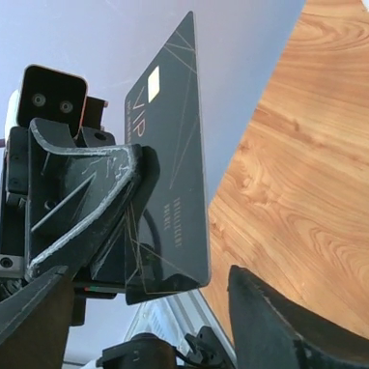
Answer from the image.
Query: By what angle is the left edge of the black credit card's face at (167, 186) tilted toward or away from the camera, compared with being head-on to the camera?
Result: 62 degrees away from the camera
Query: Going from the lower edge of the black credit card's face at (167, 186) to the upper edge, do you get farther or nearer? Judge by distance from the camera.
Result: farther
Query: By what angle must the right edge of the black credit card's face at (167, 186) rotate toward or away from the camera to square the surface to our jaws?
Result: turn it 62 degrees away from the camera
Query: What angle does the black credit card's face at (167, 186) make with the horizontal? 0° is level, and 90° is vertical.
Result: 11 degrees
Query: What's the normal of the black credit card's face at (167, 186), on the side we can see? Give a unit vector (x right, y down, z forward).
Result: (-0.85, -0.14, -0.50)
